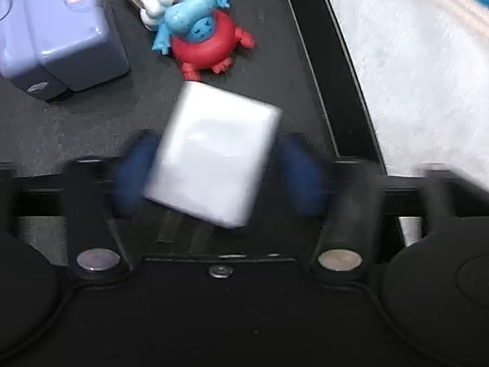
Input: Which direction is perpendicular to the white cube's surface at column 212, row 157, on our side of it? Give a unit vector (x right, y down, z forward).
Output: x=0.05, y=-0.06, z=-1.00
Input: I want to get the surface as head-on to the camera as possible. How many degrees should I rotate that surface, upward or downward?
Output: Turn it downward by 7 degrees
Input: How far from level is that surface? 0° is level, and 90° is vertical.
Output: 1 degree
